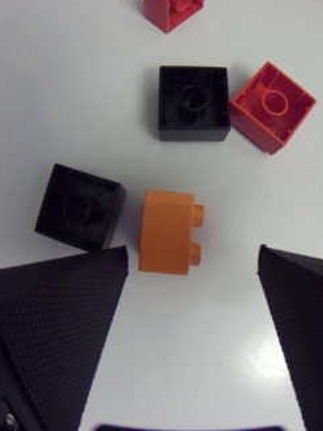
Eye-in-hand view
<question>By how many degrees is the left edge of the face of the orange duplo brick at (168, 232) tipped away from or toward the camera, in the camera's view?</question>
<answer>1° away</answer>
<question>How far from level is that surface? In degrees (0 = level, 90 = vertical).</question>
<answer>2°</answer>
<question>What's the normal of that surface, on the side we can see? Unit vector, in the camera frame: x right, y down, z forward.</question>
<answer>(-0.04, -0.02, -1.00)</answer>
